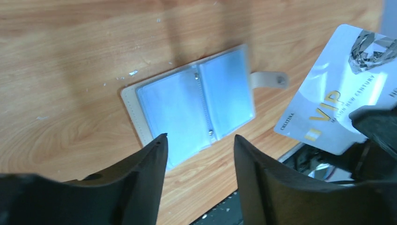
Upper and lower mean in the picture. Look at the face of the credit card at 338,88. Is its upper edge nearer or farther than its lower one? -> nearer
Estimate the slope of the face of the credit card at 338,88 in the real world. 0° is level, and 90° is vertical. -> 59 degrees
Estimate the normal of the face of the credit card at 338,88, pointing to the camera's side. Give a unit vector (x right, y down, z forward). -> [-0.38, 0.55, -0.74]
